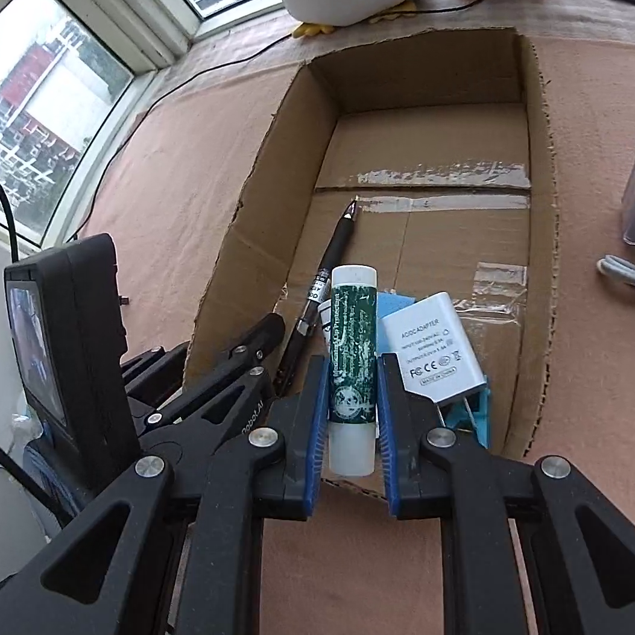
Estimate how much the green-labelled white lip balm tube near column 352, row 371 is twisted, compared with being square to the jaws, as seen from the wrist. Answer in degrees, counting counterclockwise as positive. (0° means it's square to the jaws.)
1
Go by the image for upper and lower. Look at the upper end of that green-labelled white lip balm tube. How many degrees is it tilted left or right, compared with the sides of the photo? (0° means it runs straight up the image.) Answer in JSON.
{"direction": "none", "degrees": 0}
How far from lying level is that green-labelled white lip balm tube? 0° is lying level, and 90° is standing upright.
13°
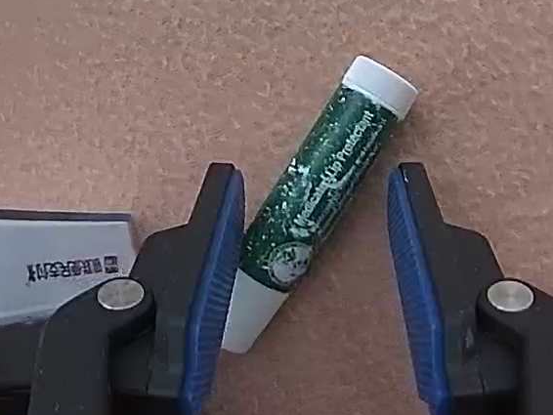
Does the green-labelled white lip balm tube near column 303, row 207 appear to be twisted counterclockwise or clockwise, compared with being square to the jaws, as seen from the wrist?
clockwise
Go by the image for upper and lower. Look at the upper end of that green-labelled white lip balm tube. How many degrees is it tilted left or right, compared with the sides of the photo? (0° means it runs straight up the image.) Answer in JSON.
{"direction": "right", "degrees": 29}
